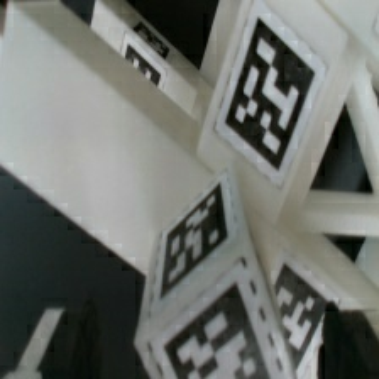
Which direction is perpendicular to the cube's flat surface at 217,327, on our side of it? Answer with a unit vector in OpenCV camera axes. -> (-0.03, 0.37, -0.93)
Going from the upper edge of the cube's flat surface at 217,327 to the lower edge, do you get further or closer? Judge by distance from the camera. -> further
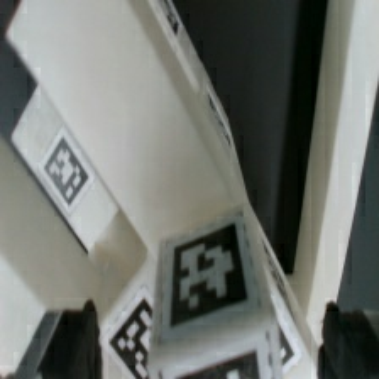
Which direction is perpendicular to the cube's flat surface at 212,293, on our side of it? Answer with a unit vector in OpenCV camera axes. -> (-0.28, -0.87, -0.41)
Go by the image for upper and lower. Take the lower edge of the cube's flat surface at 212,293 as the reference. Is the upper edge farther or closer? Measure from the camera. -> farther
